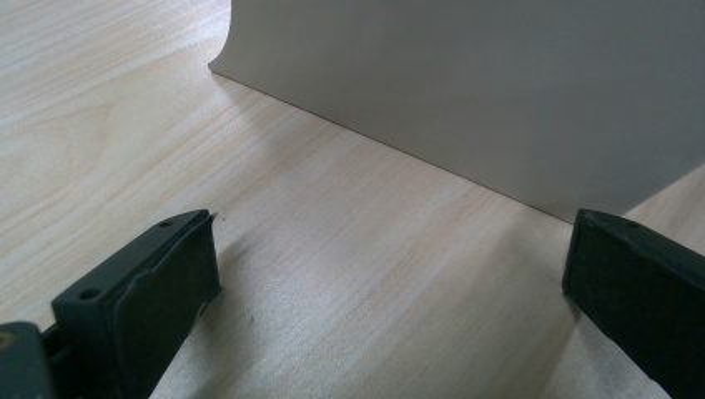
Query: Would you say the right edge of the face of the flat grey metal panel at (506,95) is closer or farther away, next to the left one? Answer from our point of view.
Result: Closer.
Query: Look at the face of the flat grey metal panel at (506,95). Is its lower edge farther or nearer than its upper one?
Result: Farther.
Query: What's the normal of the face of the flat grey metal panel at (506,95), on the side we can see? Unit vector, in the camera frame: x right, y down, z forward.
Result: [-0.47, 0.75, -0.45]
